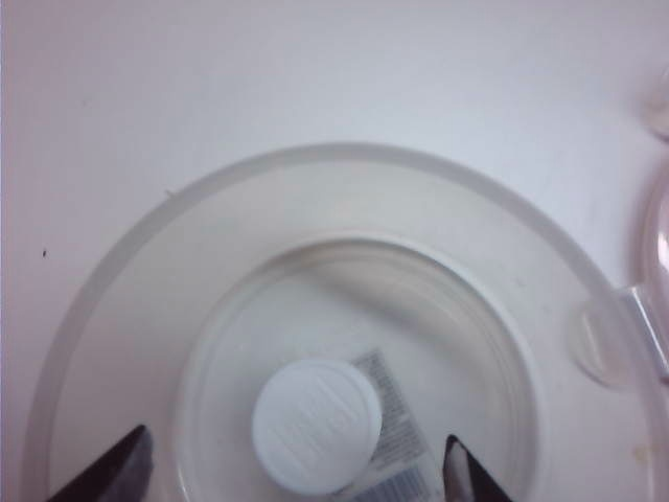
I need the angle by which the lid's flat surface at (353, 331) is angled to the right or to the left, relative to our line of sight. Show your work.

Normal (right, down, forward): [-0.12, -0.24, -0.96]
Result: To the left by 5°

